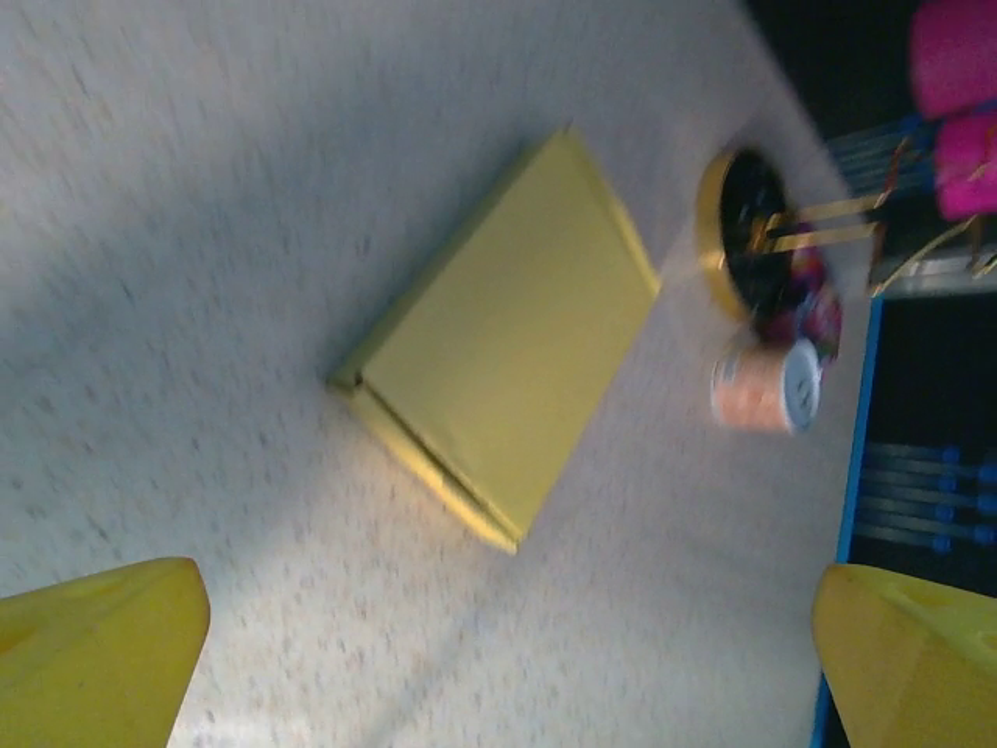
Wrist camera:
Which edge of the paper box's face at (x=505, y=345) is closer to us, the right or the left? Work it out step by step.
Normal (right, down, forward): [0.67, 0.00, -0.74]
Result: left

